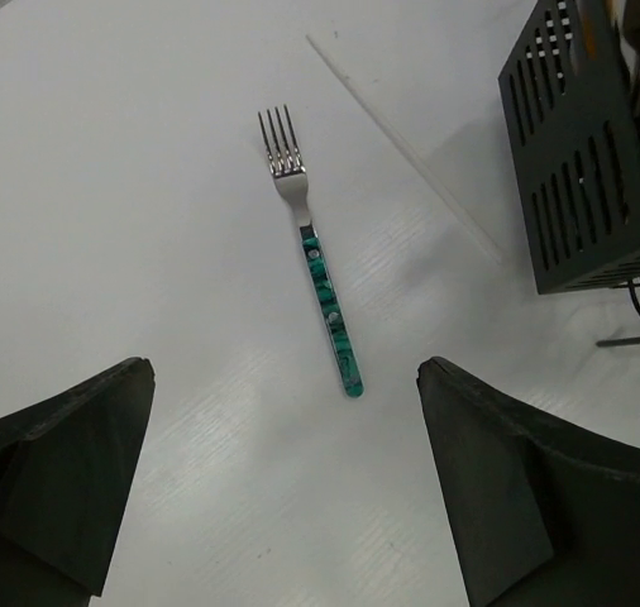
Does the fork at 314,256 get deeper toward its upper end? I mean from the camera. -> yep
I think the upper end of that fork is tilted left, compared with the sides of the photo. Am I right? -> yep
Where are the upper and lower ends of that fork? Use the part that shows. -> 269,109 and 357,397
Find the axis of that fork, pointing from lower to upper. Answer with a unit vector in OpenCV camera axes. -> x=-0.28, y=-0.94, z=0.20
